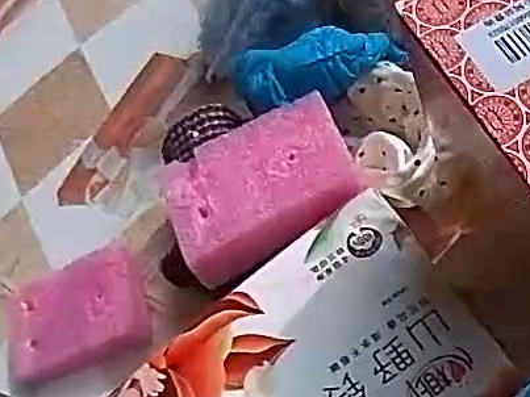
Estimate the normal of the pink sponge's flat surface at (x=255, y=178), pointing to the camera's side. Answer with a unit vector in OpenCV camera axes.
[-0.27, -0.54, -0.80]
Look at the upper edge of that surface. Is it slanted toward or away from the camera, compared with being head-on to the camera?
Away.
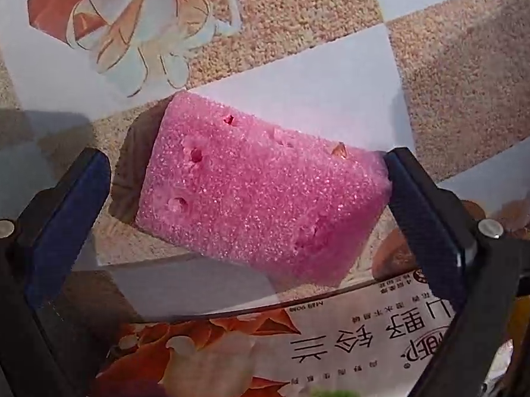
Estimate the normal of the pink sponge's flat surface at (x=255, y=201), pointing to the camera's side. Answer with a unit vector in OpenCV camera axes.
[0.02, 0.37, -0.93]
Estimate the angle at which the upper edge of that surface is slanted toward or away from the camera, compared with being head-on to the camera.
Toward by 22 degrees.
